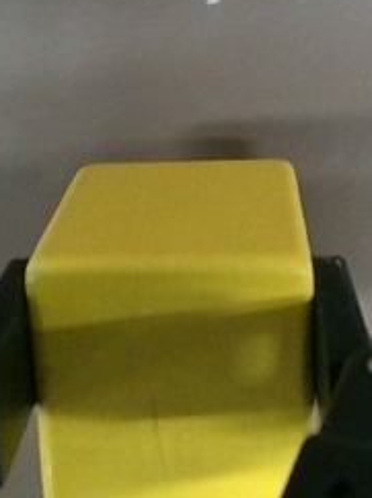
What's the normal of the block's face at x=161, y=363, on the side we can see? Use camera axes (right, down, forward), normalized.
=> (-0.03, 0.47, -0.88)
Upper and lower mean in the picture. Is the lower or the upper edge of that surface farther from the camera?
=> lower
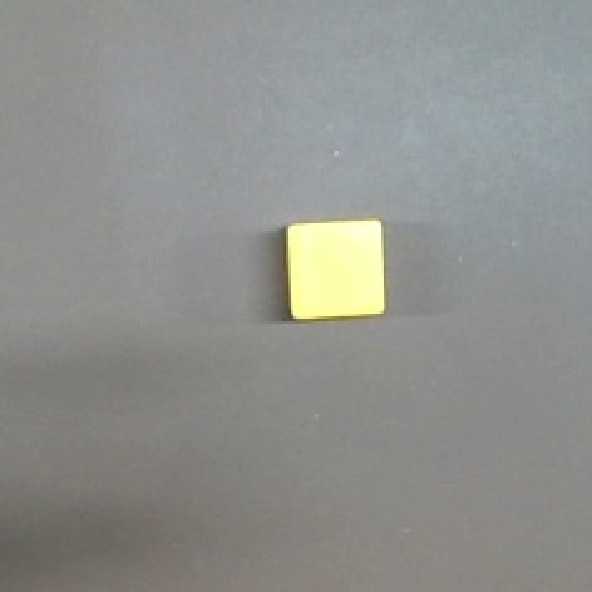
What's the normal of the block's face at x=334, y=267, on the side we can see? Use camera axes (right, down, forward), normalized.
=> (-0.03, 0.01, -1.00)
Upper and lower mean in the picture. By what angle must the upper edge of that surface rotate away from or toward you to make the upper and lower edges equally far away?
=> turn it 1 deg toward me
